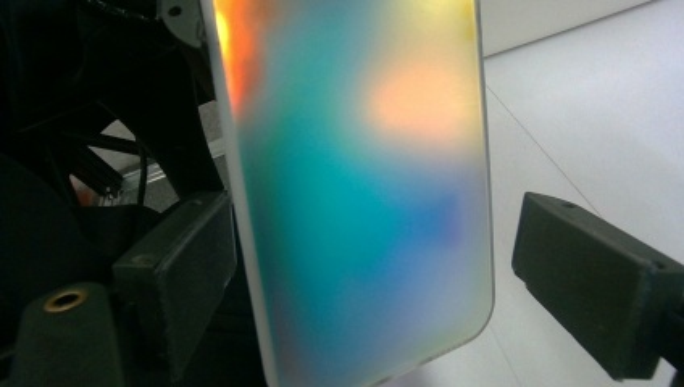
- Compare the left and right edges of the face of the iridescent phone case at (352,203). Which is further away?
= the right edge
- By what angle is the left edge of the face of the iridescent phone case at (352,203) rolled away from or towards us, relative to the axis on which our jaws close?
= towards us by 15 deg
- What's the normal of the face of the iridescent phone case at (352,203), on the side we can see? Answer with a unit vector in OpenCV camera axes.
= x=0.27, y=0.10, z=-0.96
